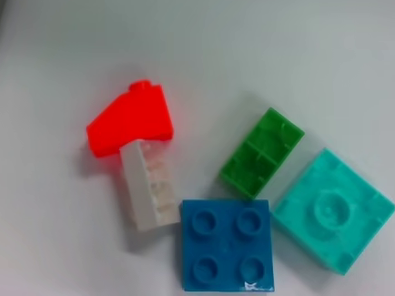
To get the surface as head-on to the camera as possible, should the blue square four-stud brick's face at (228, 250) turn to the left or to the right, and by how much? Turn it left by 7 degrees
